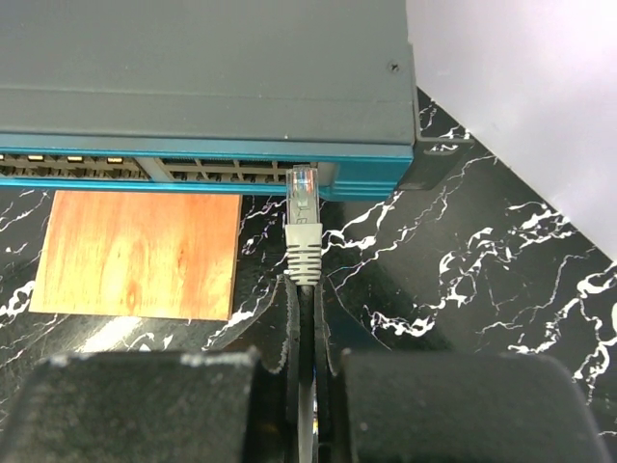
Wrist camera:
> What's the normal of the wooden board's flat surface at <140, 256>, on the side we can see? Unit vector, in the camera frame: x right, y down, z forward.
[-0.05, -0.25, -0.97]
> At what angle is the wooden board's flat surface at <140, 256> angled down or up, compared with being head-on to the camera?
Up by 13°
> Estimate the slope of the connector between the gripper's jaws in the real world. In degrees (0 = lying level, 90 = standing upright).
8°
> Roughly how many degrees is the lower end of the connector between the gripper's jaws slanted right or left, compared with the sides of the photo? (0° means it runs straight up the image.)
Right by 4°
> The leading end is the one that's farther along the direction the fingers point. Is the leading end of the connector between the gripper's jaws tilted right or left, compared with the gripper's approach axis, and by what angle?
Left by 4°
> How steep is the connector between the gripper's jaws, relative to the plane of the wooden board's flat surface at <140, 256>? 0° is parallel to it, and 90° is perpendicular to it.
8°
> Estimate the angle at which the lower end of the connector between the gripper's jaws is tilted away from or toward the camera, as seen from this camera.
Toward the camera by 8°
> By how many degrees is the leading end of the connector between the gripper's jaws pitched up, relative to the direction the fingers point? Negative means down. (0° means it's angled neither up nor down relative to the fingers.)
33
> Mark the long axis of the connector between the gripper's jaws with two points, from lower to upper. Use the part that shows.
<307, 286> and <299, 166>
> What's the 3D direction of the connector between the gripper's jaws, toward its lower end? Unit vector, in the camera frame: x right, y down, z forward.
[0.07, 0.99, -0.13]
